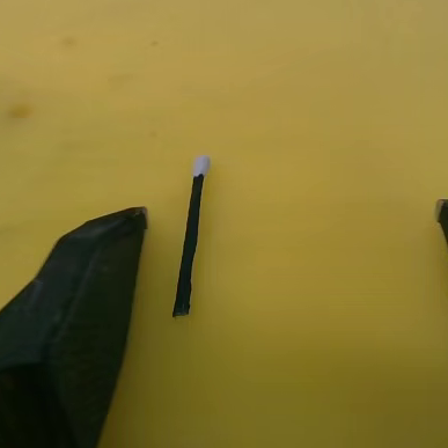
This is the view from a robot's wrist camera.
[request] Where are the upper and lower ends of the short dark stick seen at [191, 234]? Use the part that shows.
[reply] [201, 155] and [180, 317]
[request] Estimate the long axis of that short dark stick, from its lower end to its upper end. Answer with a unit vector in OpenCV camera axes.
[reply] (0.08, -0.90, 0.43)
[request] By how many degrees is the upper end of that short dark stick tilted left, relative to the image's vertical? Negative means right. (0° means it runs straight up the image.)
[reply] -7
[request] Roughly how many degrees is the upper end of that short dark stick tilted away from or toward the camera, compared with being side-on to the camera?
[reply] 24° away from the camera
